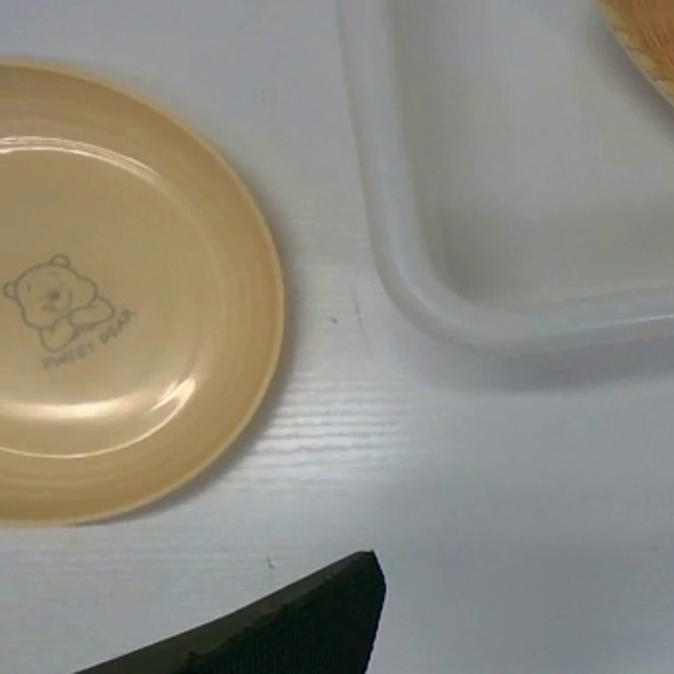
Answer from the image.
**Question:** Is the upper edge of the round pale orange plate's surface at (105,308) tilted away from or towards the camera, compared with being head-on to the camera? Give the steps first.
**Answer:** Normal (right, down, forward): [-0.07, -0.17, -0.98]
Result: away

